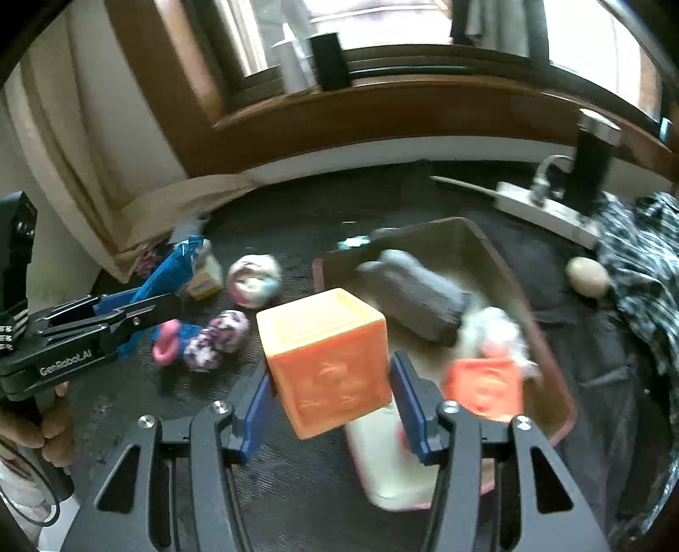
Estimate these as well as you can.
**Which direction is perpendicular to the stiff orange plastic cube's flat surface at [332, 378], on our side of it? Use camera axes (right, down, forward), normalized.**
[0.30, 0.11, -0.95]

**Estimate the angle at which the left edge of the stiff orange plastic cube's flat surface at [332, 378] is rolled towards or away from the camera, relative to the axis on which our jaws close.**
towards the camera by 16 degrees

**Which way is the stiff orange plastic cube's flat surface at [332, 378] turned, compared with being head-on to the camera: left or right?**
right

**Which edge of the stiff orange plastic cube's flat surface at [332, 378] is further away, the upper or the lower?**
the lower edge

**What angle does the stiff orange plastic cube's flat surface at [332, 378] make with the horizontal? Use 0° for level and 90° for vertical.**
52 degrees

